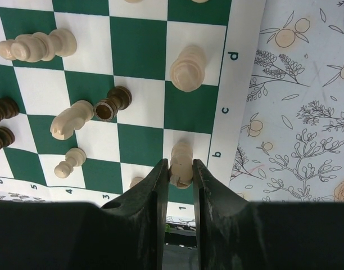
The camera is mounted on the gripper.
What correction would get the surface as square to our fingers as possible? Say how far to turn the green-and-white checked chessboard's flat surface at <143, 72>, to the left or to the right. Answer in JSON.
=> {"turn": "right", "degrees": 7}
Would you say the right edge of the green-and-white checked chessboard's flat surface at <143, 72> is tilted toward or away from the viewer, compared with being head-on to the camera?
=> Toward
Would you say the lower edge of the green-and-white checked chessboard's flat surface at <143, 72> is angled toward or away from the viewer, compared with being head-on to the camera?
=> Away
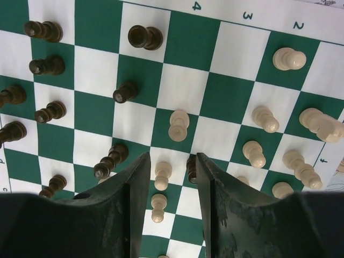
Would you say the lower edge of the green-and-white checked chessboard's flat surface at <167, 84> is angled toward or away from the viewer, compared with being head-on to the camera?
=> Away
